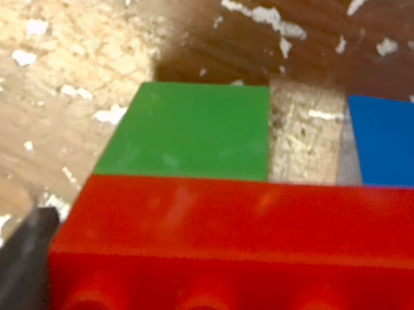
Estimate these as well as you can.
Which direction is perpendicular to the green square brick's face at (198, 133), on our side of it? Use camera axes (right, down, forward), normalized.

(0.04, -0.86, -0.51)

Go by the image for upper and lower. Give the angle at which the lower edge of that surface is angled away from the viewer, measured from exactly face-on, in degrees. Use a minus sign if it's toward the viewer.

-61

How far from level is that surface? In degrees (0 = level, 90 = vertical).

88 deg.

